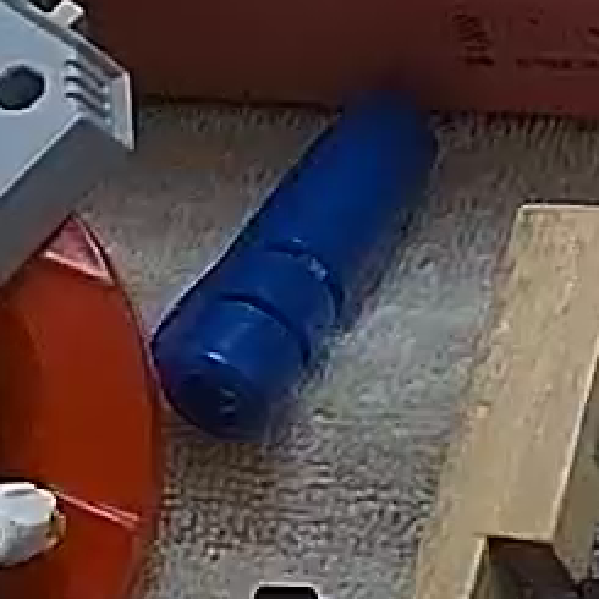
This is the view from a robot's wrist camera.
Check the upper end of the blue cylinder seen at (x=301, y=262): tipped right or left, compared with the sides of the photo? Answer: Right.
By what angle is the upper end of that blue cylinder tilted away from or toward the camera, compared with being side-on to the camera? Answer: Away from the camera by 40 degrees.
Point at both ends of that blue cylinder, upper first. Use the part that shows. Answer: (x=414, y=99) and (x=190, y=425)
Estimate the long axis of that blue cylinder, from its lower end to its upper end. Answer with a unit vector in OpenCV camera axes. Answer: x=0.44, y=-0.65, z=0.62
